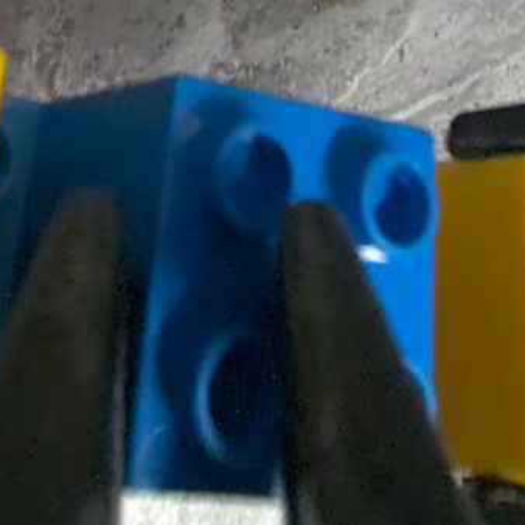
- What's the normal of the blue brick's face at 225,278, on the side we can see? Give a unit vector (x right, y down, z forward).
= (0.42, -0.02, -0.91)
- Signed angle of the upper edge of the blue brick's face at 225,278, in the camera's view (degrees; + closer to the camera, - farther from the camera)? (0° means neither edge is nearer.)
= 0
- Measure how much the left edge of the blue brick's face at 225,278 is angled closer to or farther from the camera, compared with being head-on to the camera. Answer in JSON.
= {"direction": "closer", "degrees": 23}
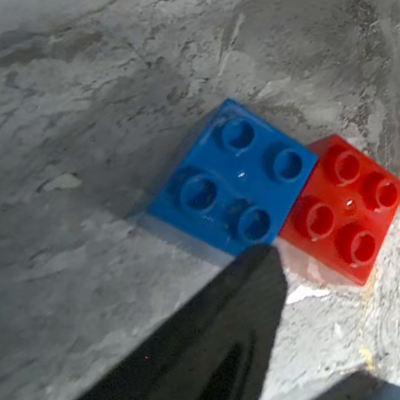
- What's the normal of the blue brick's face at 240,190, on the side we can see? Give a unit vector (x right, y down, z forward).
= (0.17, -0.06, -0.98)
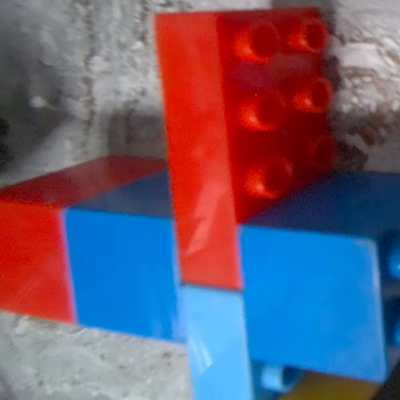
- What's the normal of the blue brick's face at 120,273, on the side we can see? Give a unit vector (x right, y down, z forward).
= (-0.77, 0.33, -0.55)
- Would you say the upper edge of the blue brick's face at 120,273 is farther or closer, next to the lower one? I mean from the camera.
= Closer.
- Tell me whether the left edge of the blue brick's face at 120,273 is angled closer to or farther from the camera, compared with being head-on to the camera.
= Farther.
